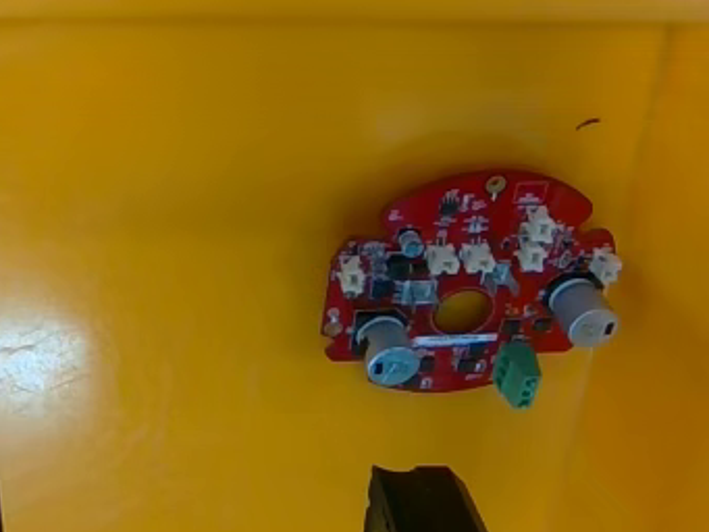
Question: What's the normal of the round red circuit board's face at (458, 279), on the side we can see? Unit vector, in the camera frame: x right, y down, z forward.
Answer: (0.23, 0.64, -0.73)

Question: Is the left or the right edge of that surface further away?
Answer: The right edge.

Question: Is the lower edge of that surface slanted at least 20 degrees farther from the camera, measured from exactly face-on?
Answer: Yep.

